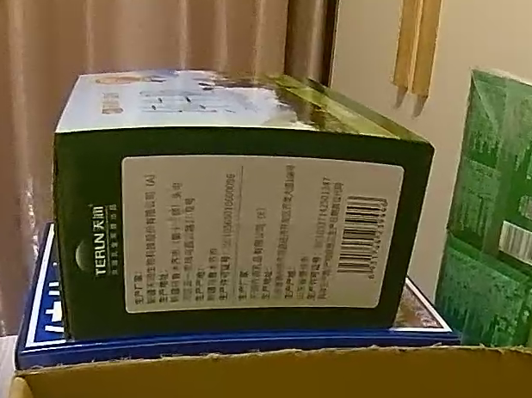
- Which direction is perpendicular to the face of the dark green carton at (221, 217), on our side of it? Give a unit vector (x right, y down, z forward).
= x=0.21, y=0.31, z=-0.93
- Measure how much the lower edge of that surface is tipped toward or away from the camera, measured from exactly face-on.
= away by 20 deg
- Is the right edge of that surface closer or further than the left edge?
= further
